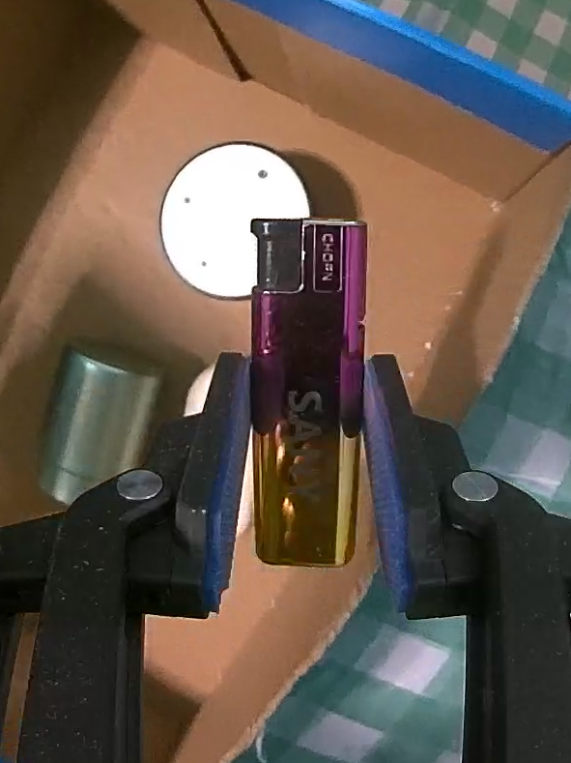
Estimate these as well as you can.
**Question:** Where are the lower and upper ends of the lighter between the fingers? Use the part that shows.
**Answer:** (311,566) and (307,219)

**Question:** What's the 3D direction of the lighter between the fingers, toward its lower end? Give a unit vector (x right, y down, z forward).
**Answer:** [0.01, 0.99, 0.15]

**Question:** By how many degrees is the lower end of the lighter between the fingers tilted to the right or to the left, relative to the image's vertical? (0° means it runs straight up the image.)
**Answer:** To the right by 1 degree

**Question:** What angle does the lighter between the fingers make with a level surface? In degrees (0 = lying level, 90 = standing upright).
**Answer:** 2 degrees

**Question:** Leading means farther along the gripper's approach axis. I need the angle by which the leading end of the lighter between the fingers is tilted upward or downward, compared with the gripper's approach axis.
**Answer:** Upward by 69 degrees

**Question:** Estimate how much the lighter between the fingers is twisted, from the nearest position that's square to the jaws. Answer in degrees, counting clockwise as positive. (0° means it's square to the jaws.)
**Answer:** -1

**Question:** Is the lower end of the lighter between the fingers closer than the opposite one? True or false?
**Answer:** False

